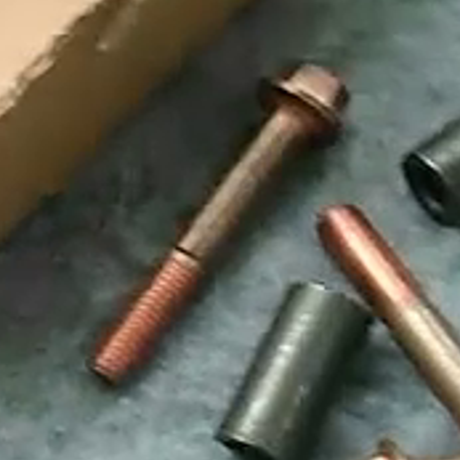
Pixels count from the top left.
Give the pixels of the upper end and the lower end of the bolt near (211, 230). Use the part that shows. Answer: (328, 70) and (103, 379)
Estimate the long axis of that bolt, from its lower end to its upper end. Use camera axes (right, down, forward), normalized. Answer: [0.56, -0.79, 0.23]
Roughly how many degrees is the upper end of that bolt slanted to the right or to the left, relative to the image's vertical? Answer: Right by 36°
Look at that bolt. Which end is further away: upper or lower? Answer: Upper
